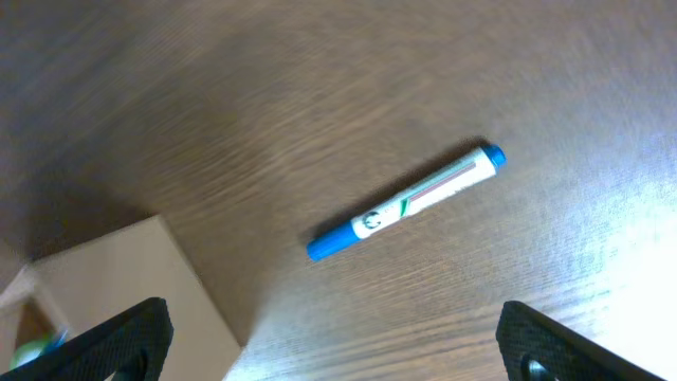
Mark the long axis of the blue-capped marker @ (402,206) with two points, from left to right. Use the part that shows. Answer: (308,254) and (504,153)
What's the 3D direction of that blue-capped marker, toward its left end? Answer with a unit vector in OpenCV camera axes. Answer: (-0.83, 0.47, 0.30)
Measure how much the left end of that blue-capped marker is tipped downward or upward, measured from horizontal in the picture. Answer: 27 degrees down
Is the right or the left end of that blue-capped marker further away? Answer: Left
